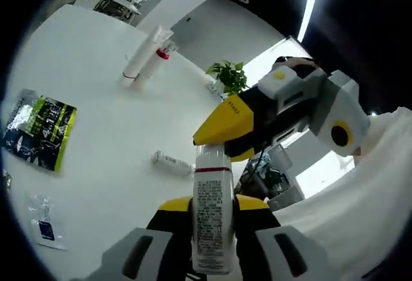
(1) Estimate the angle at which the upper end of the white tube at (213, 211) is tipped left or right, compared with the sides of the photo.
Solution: 3 degrees left
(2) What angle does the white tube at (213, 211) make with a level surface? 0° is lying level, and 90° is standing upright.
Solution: 16 degrees
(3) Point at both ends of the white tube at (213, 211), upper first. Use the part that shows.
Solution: (209, 145) and (217, 274)
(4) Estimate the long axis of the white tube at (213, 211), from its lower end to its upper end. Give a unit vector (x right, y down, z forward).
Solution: (-0.03, -0.90, 0.44)
